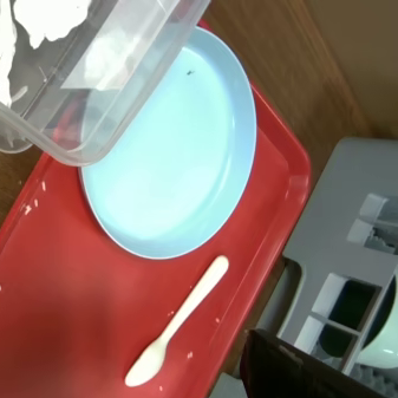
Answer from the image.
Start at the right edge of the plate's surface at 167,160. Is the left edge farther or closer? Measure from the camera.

closer

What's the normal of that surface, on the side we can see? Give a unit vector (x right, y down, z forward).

(0.71, 0.18, -0.68)

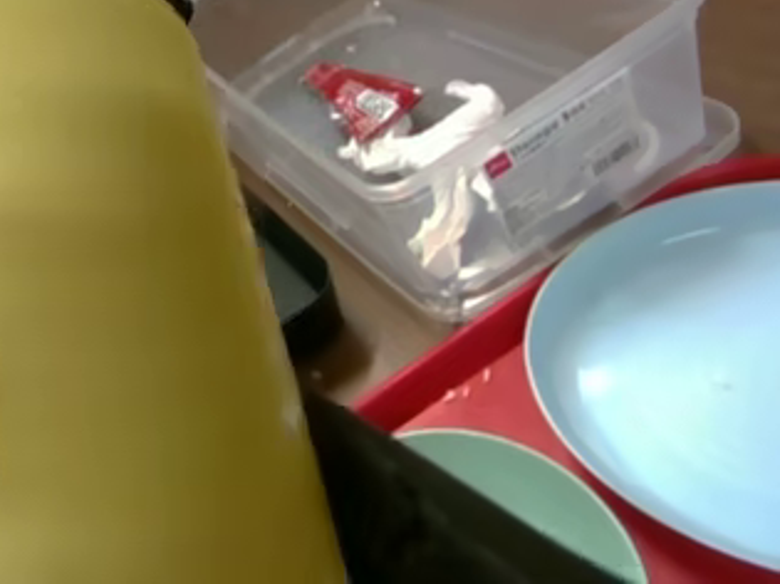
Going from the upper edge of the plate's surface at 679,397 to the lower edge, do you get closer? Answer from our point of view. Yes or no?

yes

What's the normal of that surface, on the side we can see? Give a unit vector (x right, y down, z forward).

(-0.28, -0.60, -0.75)

